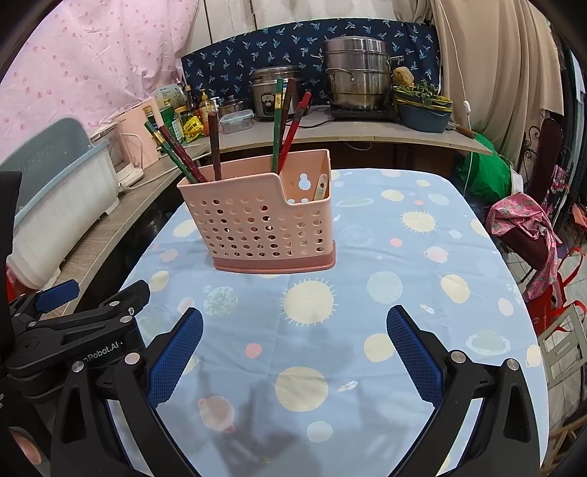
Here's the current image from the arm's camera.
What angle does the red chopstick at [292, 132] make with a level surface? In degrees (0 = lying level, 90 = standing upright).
56 degrees
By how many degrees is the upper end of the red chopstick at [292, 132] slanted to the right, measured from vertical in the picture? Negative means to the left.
21
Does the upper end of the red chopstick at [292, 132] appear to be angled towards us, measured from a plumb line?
no
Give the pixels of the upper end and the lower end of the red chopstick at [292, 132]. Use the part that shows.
[308, 91] and [276, 173]
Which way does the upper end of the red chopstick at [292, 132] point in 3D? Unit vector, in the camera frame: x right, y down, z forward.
[0.34, -0.87, -0.36]
